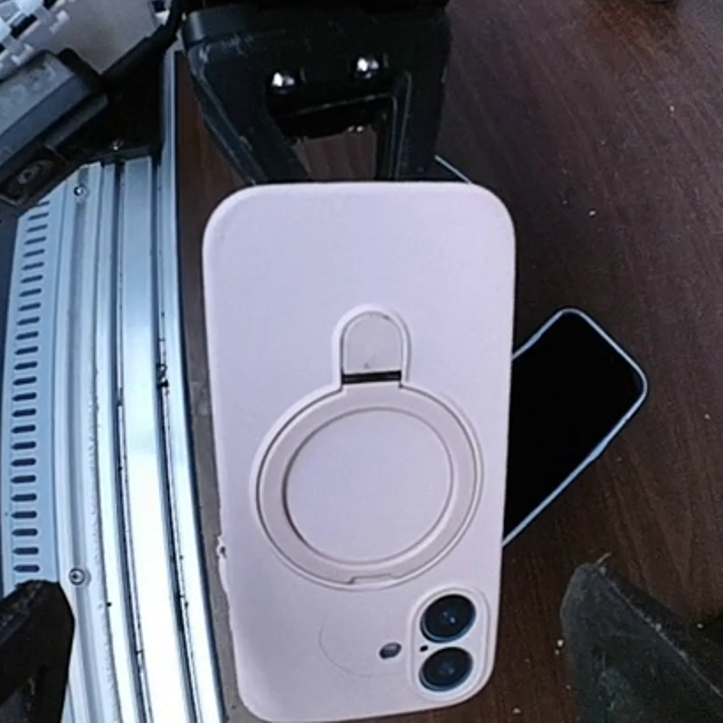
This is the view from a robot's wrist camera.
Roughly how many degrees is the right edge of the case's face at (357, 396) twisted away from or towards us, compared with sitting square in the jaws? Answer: 8 degrees away
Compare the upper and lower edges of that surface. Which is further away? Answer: Lower
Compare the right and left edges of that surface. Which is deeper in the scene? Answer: Right
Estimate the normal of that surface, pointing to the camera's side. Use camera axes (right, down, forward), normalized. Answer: [0.21, 0.22, -0.95]
